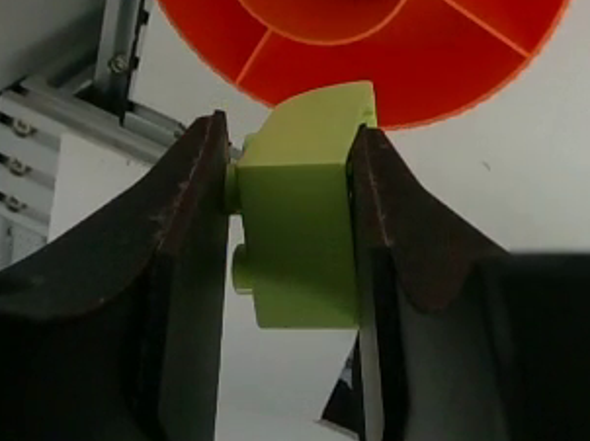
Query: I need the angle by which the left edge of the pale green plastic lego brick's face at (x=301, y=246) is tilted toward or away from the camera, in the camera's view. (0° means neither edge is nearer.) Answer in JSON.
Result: {"direction": "away", "degrees": 16}
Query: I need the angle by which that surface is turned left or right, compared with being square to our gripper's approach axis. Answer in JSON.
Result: {"direction": "left", "degrees": 15}
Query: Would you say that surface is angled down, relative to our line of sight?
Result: yes
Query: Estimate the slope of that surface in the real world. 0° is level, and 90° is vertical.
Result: 10 deg
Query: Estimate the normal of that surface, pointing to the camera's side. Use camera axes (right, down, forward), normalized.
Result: x=-0.26, y=0.45, z=-0.86
